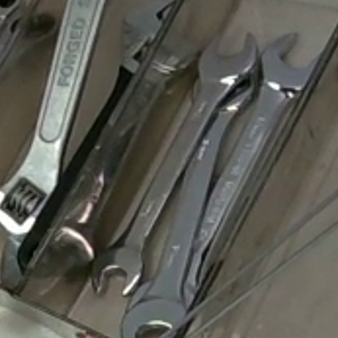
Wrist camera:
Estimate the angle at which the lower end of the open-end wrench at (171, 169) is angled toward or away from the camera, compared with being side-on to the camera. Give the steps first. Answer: Ends: lower (106, 296); upper (241, 31)
Axis, upper to lower (right, down, forward): (-0.41, 0.84, -0.34)
Result: toward the camera by 21°
